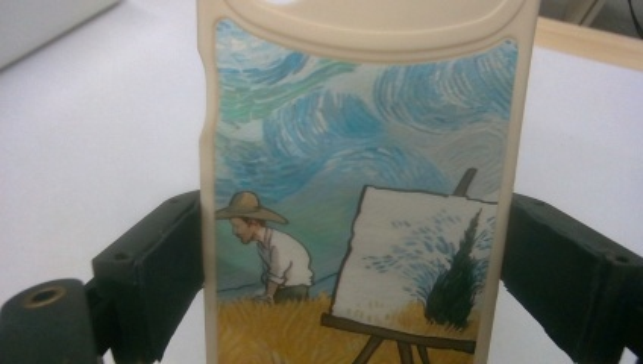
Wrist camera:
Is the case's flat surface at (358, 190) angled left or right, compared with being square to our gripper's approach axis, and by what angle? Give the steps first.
Normal (right, down, forward): (-0.01, 0.21, -0.98)
Fingers: (-0.01, -0.31, 0.95)
Result: Left by 1 deg
